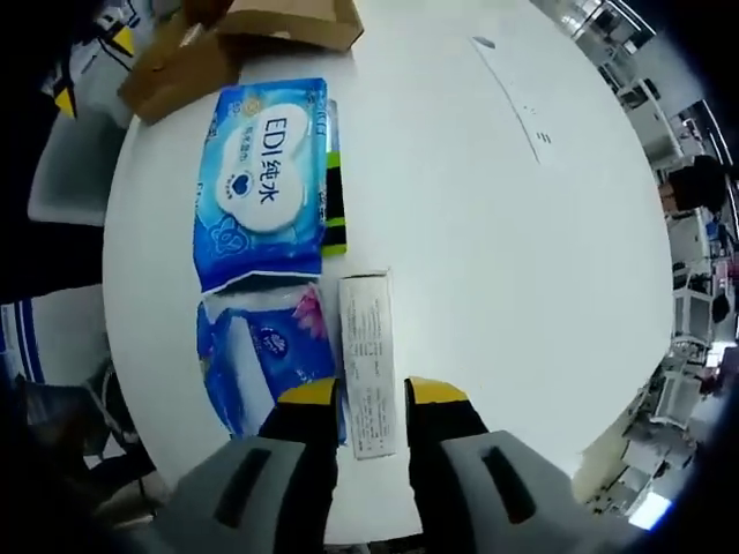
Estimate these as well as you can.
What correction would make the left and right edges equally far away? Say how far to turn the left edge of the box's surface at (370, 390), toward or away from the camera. turn it 11° away from the camera
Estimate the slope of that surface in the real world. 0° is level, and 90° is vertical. 7°
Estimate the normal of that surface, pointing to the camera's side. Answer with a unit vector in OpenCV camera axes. (0.18, -0.04, -0.98)
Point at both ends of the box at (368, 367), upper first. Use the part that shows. (363, 274) and (375, 458)
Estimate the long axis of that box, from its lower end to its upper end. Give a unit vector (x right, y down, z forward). (-0.06, -1.00, 0.04)
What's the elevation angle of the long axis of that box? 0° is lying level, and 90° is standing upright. 0°
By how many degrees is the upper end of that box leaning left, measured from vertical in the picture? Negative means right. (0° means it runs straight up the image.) 4
